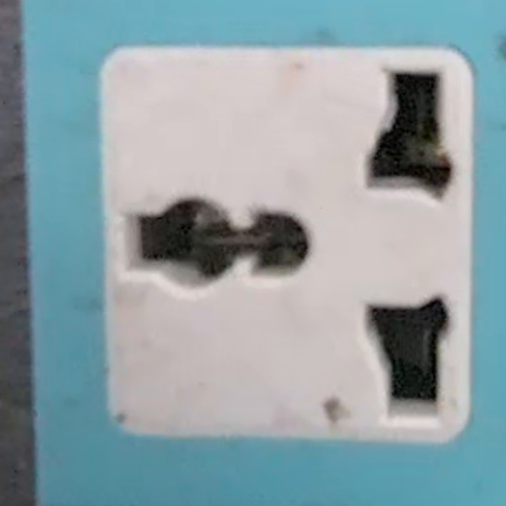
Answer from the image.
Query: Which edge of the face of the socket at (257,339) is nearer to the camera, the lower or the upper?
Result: The upper edge.
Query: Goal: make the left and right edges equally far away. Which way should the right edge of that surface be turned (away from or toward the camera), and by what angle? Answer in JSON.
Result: {"turn": "away", "degrees": 10}
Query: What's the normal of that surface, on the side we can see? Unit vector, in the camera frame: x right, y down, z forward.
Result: x=-0.18, y=0.17, z=-0.97
